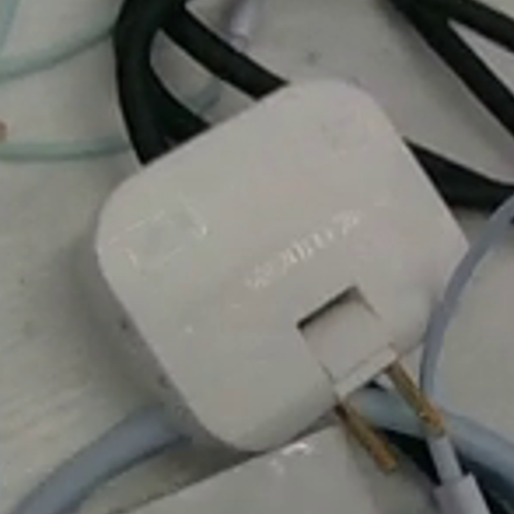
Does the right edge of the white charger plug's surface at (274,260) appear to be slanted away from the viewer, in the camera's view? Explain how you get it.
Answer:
Normal (right, down, forward): (0.22, -0.13, -0.97)
Result: yes
